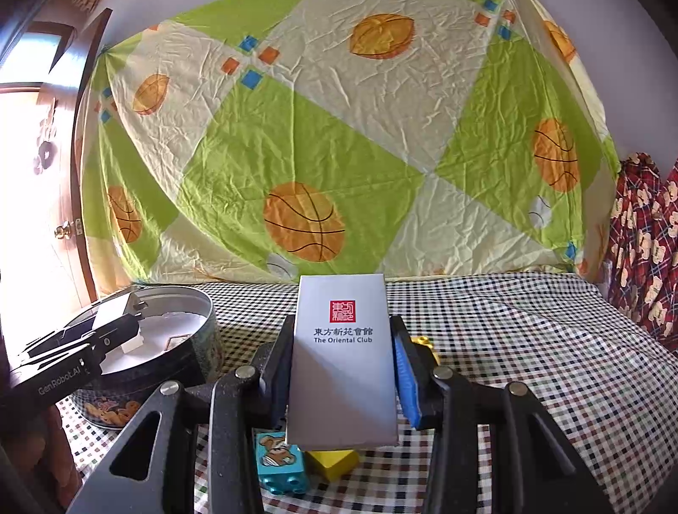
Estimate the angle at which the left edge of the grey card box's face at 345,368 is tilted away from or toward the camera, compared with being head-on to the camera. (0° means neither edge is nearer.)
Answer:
away by 2°
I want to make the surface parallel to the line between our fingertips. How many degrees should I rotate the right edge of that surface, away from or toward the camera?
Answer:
turn it away from the camera by 3°
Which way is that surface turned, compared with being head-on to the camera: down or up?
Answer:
up
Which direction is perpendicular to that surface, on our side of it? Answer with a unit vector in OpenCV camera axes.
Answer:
x=-0.06, y=-0.64, z=-0.76
